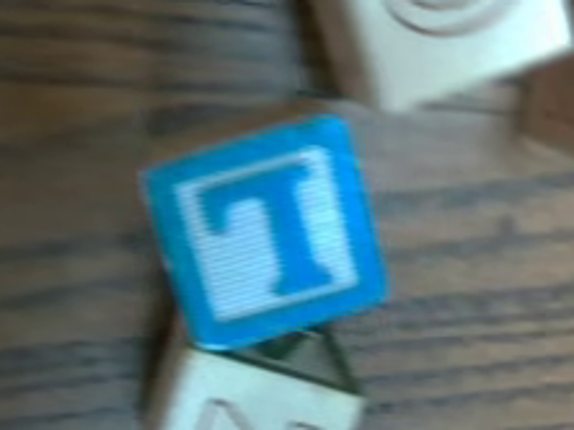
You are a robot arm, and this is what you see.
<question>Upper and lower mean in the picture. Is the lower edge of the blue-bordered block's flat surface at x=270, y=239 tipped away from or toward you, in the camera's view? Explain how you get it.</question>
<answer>Normal (right, down, forward): (0.12, 0.21, -0.97)
Result: Away from me.</answer>
